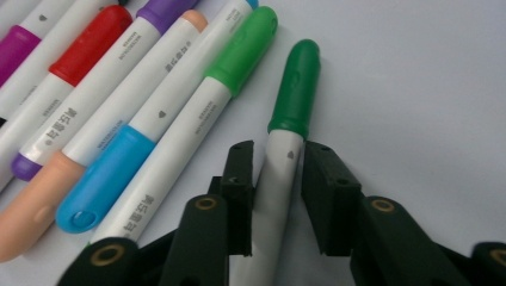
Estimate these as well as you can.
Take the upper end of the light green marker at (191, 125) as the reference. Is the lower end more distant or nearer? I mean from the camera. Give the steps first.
Ends: lower (106, 249); upper (271, 10)
Axis, upper to lower (right, down, forward): x=-0.52, y=0.83, z=-0.20
Result: Nearer
